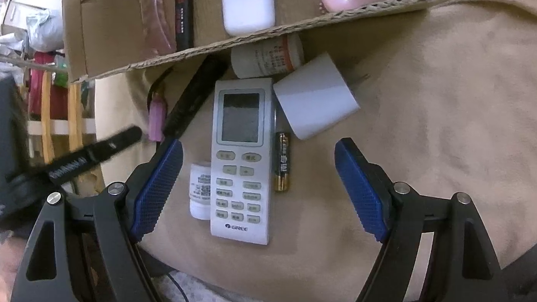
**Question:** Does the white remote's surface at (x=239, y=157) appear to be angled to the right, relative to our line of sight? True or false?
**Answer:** false

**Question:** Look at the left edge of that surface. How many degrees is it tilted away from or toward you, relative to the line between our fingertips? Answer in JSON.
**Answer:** {"direction": "away", "degrees": 17}

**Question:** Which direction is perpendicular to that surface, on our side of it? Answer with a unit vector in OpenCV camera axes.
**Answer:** [-0.26, 0.06, -0.96]

